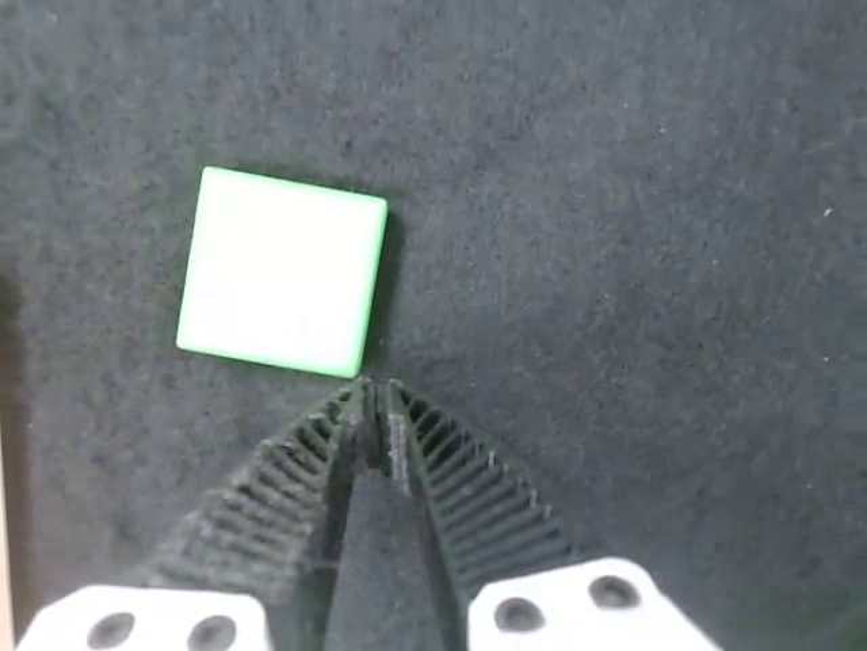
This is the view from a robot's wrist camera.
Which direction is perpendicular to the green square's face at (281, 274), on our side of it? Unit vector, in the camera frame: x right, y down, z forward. (0.02, 0.05, -1.00)
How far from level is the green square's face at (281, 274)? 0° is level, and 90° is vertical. 2°
